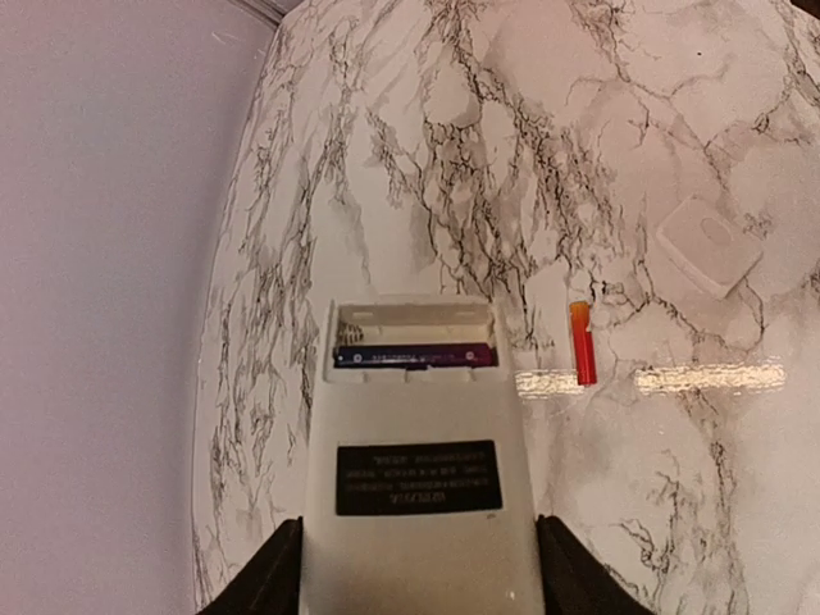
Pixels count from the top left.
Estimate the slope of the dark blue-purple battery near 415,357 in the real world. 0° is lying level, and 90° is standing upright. 41 degrees
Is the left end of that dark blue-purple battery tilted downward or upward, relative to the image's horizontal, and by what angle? 2 degrees downward
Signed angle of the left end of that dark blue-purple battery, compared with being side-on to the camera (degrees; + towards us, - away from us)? 3
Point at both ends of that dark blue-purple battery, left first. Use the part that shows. 334,359 and 496,354
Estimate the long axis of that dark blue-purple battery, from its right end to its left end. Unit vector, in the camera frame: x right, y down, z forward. x=-1.00, y=0.02, z=-0.03
